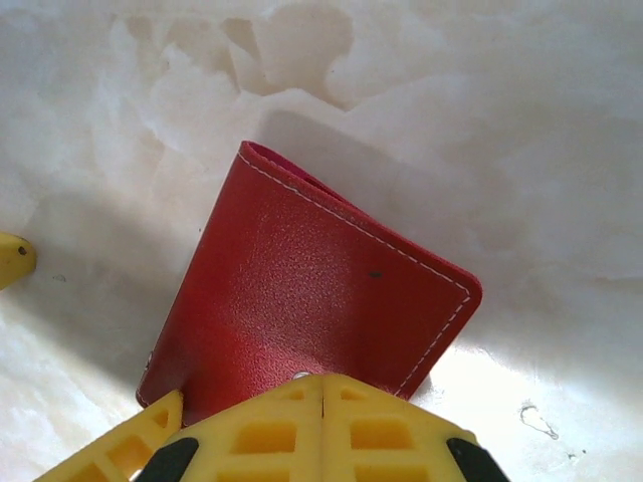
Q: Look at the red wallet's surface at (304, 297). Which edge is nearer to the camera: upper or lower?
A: The upper edge
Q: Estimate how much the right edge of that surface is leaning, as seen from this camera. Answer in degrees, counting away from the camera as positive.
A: -24
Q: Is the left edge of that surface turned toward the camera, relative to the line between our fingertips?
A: No
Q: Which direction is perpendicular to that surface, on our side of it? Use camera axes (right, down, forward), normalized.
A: (-0.34, 0.21, -0.92)
